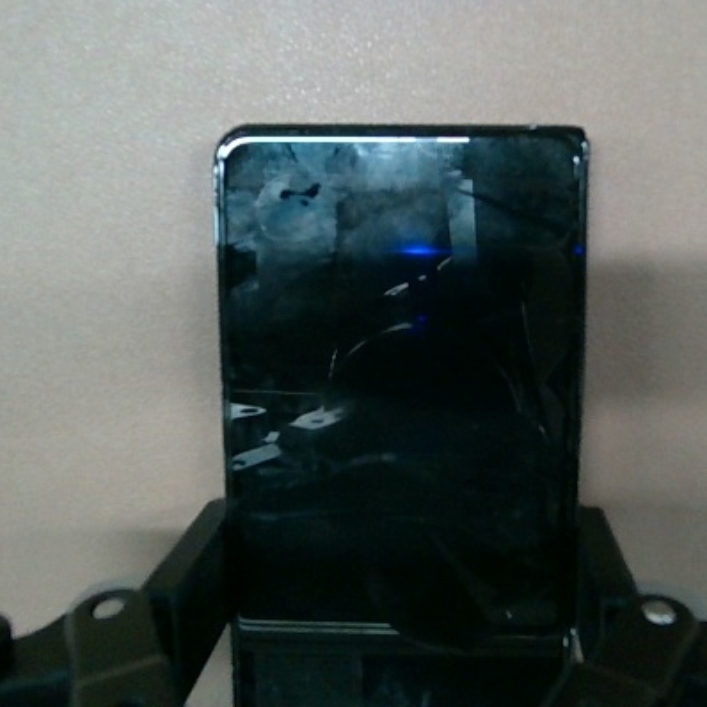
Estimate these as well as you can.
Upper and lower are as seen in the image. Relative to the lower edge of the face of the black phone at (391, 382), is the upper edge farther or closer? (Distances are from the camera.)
Closer

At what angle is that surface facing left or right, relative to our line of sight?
5° left

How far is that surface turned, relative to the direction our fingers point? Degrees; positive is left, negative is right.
1

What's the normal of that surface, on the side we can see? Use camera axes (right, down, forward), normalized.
[-0.14, 0.21, -0.97]

